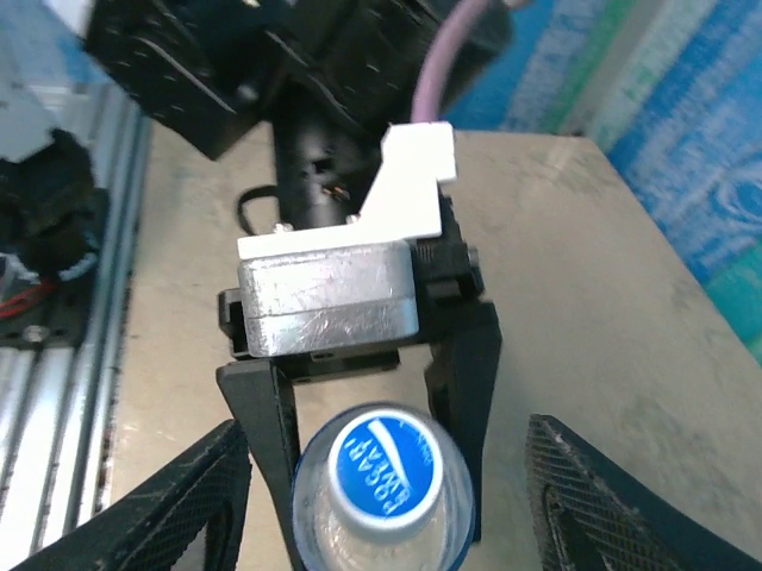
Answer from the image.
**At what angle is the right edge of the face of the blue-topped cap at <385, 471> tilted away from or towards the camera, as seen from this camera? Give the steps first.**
Normal (right, down, forward): x=0.02, y=-0.46, z=-0.89
Result: Away from the camera by 1°

